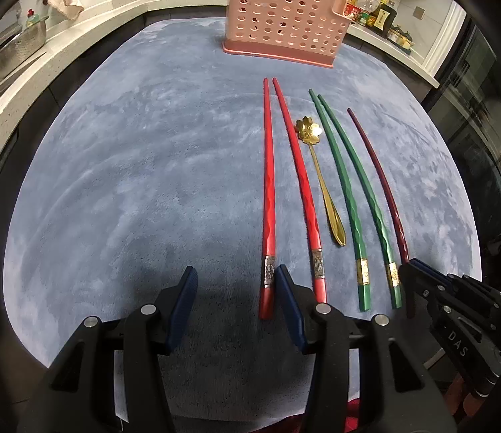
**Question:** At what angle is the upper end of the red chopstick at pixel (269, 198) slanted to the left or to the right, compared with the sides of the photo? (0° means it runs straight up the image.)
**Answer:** 0 degrees.

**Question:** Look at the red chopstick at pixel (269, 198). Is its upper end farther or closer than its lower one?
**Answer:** Farther.

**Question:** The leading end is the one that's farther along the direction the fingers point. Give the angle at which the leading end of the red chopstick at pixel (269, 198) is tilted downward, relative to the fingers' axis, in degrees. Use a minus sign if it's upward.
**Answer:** -53

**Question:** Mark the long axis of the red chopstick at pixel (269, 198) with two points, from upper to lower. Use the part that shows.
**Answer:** (265, 78) and (265, 319)

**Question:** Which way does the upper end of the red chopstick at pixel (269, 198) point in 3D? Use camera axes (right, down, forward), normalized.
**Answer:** [0.04, -0.93, 0.37]

